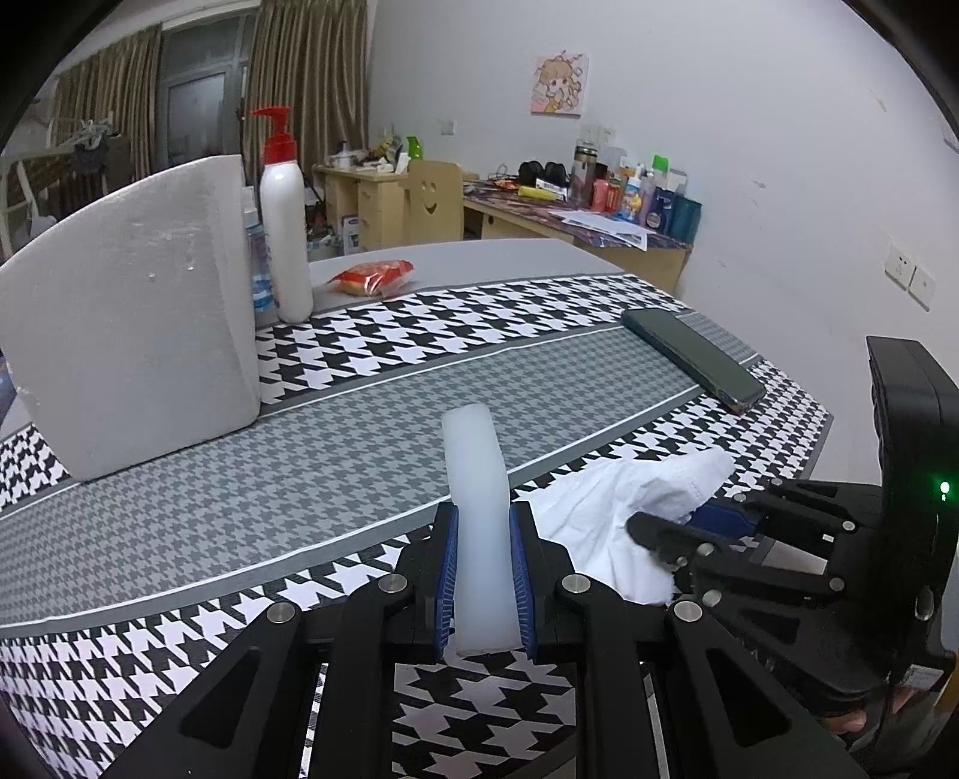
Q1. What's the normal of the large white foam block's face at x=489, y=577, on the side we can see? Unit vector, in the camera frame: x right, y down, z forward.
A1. x=-0.01, y=-0.72, z=-0.70

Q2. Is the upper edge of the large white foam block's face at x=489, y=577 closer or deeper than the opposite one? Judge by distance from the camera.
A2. deeper

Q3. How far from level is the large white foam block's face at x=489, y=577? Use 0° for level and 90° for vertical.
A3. 9 degrees

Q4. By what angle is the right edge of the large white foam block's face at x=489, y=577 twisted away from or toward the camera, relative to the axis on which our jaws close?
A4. 1 degree toward

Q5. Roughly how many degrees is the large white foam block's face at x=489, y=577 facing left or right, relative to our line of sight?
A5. 1 degree right

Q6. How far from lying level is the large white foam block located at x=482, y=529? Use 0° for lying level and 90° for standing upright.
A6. 5 degrees

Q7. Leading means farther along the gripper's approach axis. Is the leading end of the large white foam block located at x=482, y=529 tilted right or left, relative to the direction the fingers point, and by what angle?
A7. 4 degrees left

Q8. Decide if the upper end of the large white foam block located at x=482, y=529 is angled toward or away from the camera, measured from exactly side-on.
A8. away

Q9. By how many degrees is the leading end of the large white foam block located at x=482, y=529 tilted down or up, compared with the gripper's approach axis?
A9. 33 degrees up

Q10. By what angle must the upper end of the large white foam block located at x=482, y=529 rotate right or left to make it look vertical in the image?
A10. turn it 4 degrees right

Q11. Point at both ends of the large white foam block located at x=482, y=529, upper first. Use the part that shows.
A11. x=474, y=404 and x=491, y=653

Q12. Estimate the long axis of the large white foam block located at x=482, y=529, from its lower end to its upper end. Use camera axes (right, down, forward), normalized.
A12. x=-0.06, y=-0.69, z=0.72

